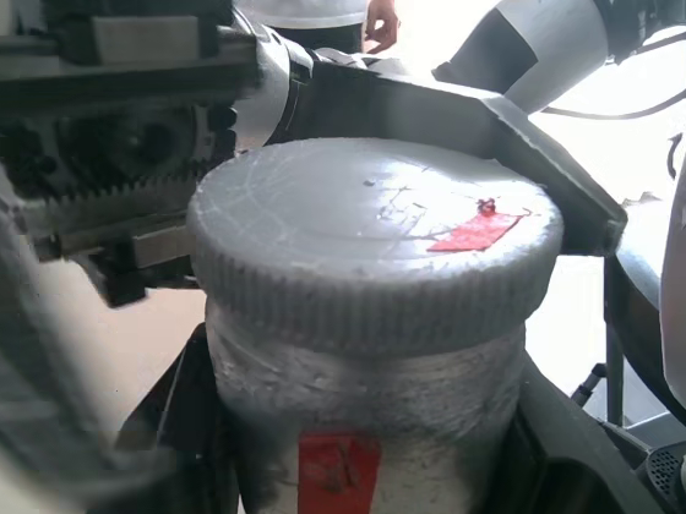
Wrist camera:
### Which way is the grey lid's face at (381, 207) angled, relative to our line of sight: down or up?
up

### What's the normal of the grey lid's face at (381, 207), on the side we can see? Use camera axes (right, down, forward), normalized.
x=0.06, y=-0.80, z=-0.60

